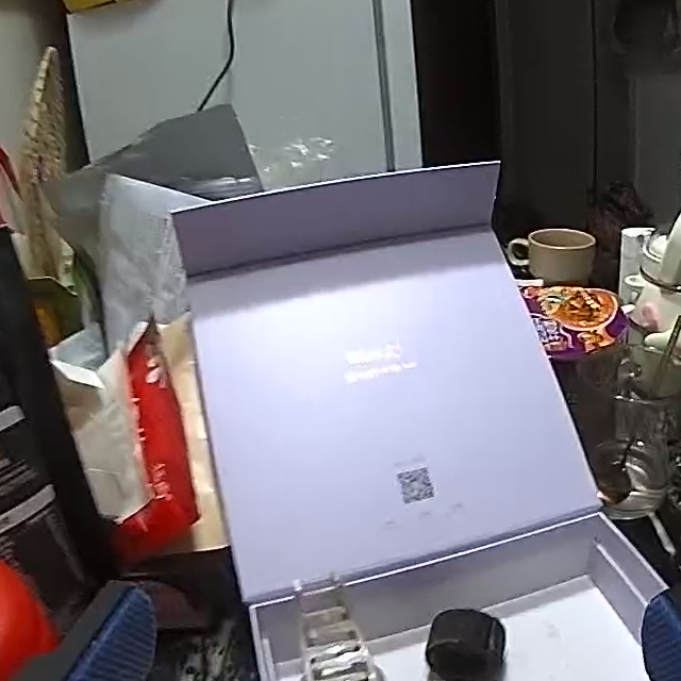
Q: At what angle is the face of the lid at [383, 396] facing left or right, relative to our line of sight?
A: 6° right
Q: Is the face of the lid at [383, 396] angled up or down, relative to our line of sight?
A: up
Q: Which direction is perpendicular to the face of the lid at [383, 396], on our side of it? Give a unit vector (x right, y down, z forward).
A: x=0.03, y=-0.48, z=-0.88
